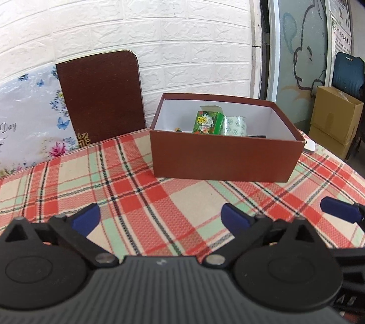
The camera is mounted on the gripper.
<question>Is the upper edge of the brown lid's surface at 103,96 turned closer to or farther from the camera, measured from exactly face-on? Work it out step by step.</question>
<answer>Normal (right, down, forward): [0.49, 0.47, -0.73]
Result: closer</answer>
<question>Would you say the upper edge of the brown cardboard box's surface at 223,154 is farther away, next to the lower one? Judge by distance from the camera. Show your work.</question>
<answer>Normal (right, down, forward): [-0.06, 0.69, -0.72]
Result: no</answer>
